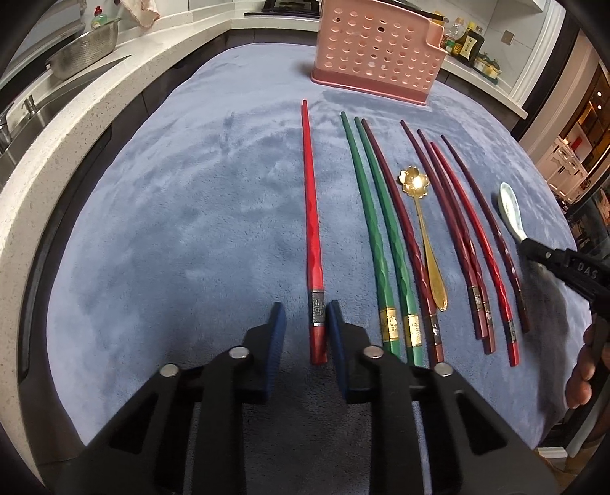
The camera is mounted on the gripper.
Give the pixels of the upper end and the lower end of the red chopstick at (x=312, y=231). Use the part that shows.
(x=304, y=99) and (x=319, y=364)
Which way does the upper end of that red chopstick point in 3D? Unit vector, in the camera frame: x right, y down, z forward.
[-0.03, -0.89, 0.45]
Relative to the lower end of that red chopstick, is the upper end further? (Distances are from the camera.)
Yep
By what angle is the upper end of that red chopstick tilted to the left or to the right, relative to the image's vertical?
Left by 3°
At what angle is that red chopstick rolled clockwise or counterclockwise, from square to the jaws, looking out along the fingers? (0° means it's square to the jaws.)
CCW by 2°
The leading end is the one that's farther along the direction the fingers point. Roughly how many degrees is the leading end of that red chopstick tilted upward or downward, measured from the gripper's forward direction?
Up by 48°
